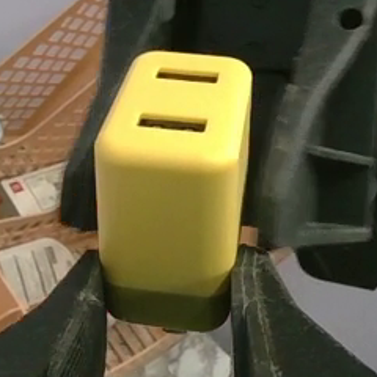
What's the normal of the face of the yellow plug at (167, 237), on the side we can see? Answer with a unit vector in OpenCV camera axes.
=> x=-0.10, y=0.55, z=-0.83
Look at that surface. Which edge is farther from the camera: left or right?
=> the left edge
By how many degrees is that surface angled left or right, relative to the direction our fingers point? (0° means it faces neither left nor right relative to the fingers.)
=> 6 degrees left
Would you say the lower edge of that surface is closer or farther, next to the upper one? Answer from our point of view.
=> farther
